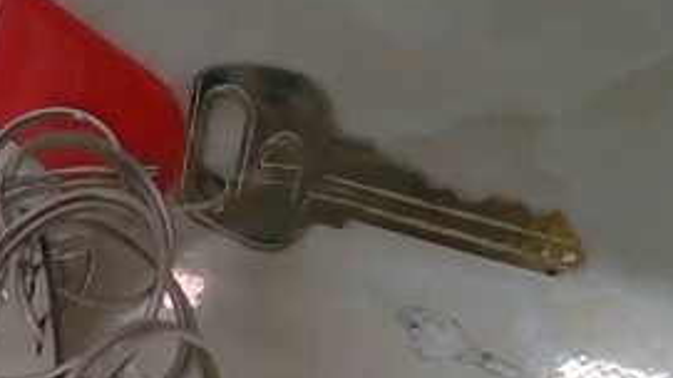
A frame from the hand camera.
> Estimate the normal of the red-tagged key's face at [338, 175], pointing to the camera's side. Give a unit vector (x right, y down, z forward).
(-0.35, 0.29, -0.89)
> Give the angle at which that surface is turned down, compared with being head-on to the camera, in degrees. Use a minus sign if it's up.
17
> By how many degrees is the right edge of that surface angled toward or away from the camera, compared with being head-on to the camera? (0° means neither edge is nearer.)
toward by 21 degrees
